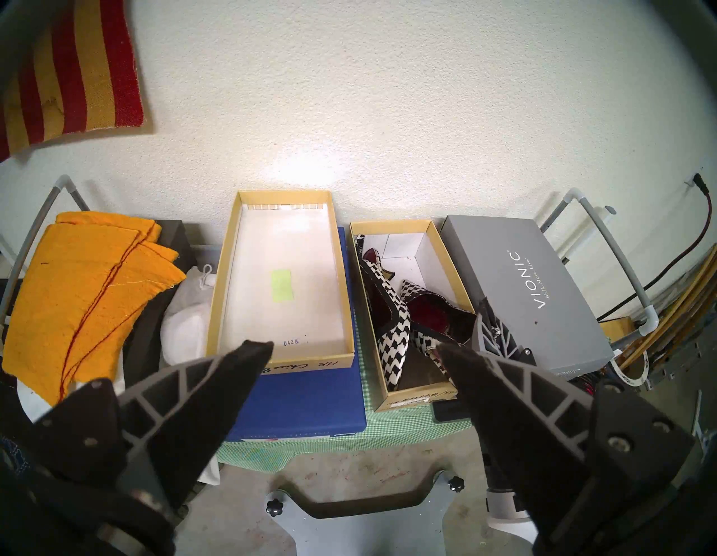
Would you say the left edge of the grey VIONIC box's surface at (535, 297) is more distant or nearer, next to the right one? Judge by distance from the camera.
nearer

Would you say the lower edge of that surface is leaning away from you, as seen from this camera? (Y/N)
N

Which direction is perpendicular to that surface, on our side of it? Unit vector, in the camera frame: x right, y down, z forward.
[0.10, -0.61, -0.78]

